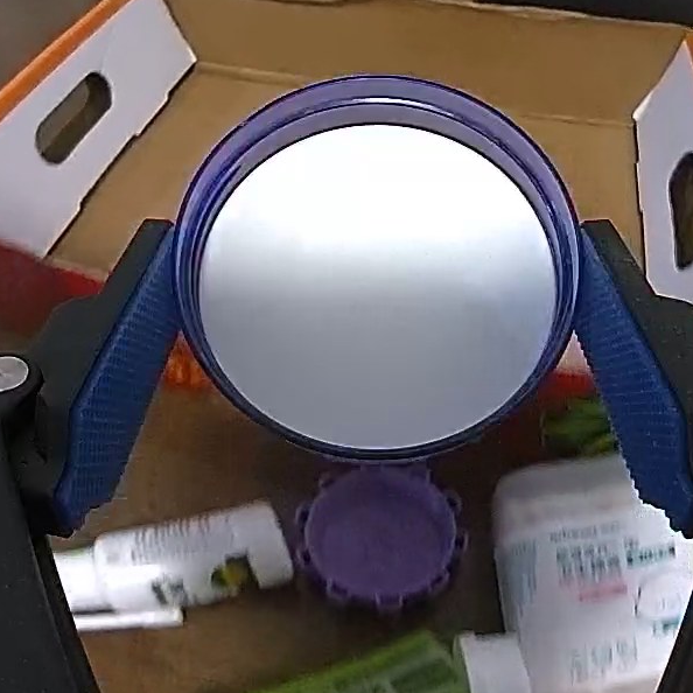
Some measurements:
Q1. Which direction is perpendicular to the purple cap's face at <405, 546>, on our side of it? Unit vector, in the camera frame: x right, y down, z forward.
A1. [-0.04, -0.54, -0.84]

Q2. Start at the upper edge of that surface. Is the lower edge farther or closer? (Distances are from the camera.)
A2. closer

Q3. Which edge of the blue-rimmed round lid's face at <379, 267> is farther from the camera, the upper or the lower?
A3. the upper edge

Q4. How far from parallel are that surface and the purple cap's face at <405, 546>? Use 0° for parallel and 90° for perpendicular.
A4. 26 degrees

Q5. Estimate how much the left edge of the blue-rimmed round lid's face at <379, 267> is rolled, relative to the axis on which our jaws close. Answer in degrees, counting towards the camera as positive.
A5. 1

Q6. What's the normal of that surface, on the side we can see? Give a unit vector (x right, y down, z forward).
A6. [-0.01, -0.12, -0.99]

